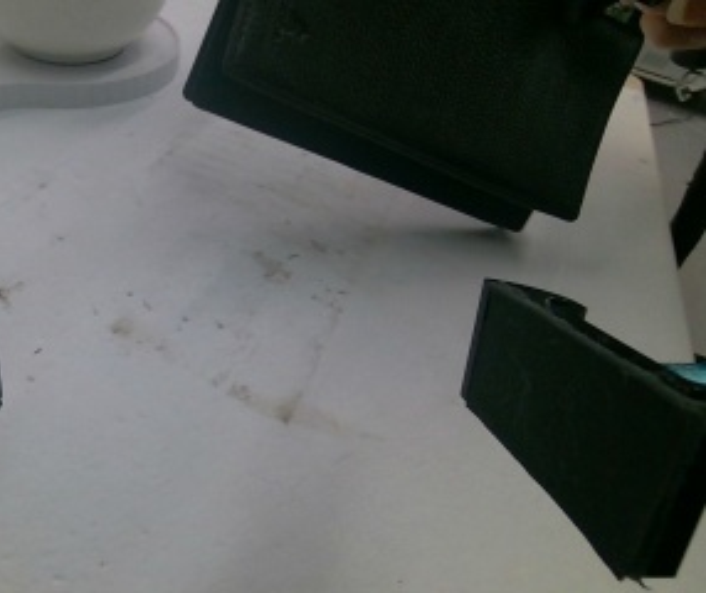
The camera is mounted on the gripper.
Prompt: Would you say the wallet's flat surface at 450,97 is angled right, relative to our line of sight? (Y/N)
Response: Y

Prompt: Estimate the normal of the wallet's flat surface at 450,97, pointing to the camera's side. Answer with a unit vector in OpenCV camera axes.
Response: x=0.44, y=0.26, z=-0.86

